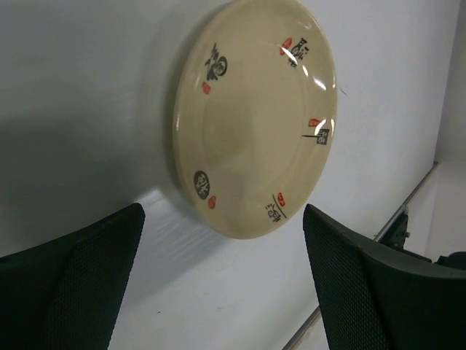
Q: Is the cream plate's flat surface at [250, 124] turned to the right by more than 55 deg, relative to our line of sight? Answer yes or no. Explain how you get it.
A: Normal (right, down, forward): (0.67, 0.20, -0.72)
Result: No
